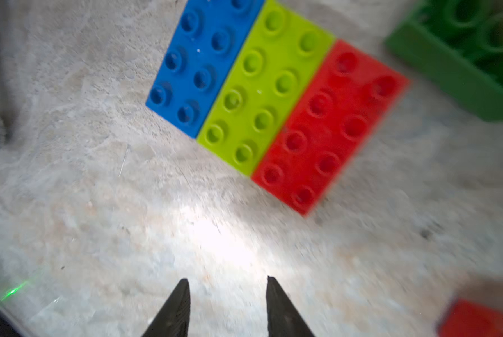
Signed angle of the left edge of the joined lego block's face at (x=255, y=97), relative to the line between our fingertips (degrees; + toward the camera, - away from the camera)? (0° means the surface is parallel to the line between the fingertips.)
-13
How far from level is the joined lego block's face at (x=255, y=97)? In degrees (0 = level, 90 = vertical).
4°.
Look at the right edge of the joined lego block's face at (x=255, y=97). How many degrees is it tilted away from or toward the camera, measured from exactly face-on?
5° toward the camera.
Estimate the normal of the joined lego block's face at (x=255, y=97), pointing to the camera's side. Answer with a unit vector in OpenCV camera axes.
x=-0.10, y=0.17, z=-0.98
